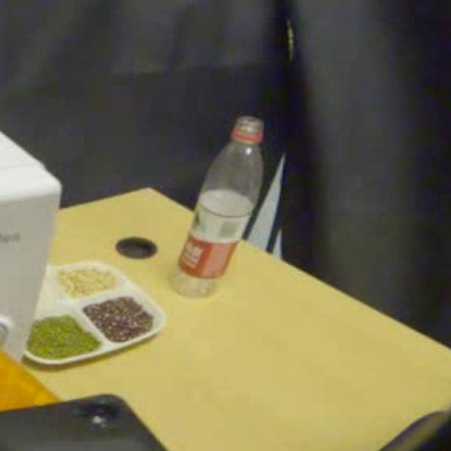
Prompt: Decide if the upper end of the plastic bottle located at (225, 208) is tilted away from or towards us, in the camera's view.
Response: towards us

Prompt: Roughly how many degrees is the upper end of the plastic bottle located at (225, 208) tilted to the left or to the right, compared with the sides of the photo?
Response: 21 degrees to the right

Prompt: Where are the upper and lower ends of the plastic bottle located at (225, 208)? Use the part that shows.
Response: (253, 117) and (186, 295)

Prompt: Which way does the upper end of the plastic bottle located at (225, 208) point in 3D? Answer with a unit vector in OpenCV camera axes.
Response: (0.29, -0.88, -0.37)

